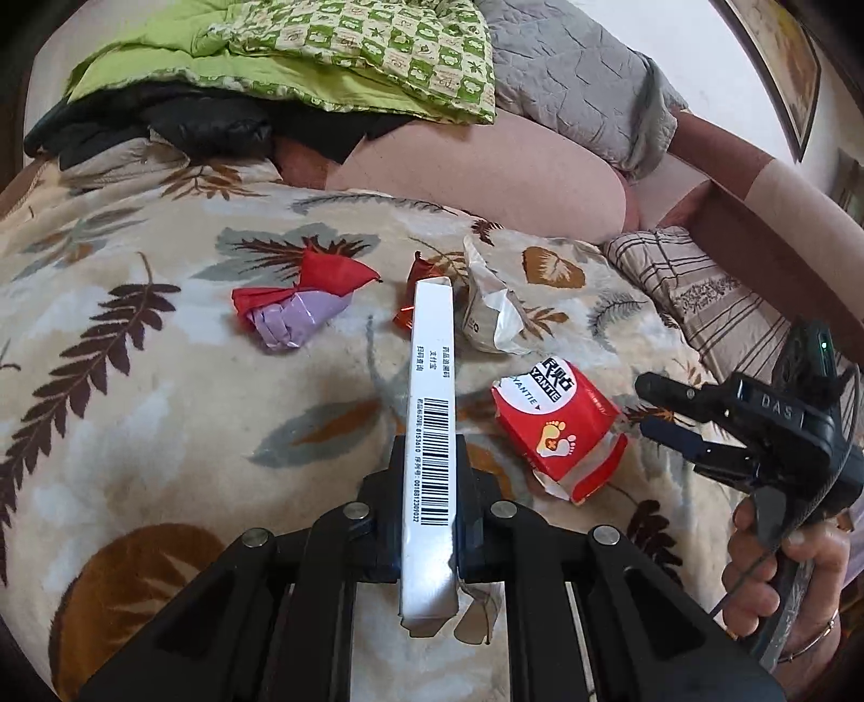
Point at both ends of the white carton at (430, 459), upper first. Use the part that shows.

(433, 277) and (426, 637)

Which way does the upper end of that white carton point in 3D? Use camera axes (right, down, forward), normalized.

x=0.01, y=-0.81, z=0.58

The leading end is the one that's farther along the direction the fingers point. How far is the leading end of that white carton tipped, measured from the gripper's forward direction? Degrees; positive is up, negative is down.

41

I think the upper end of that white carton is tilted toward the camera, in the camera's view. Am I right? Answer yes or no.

no

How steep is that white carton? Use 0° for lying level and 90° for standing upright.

11°

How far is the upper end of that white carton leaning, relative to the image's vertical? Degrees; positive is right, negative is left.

1

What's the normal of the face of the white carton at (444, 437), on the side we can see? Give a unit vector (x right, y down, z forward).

x=0.20, y=-0.57, z=-0.80

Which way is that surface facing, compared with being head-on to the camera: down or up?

up

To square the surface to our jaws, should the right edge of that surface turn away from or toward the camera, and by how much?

turn it toward the camera by 10°

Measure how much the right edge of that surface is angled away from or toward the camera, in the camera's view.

away by 14°

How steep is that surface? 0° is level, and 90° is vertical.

14°

